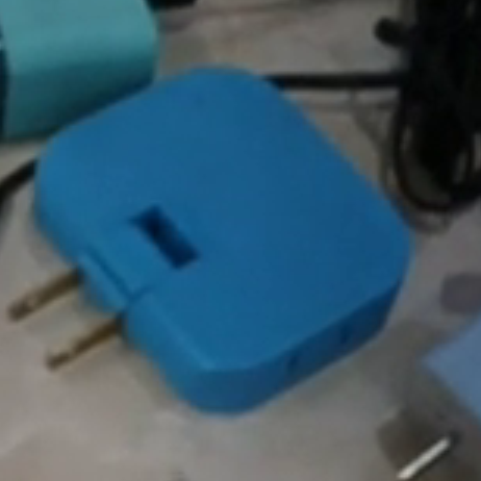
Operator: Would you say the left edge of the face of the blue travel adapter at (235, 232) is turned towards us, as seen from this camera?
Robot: yes
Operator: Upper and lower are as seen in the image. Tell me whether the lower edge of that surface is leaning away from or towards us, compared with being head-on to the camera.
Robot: towards us
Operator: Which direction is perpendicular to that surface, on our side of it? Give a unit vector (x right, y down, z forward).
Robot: (0.14, -0.60, -0.78)
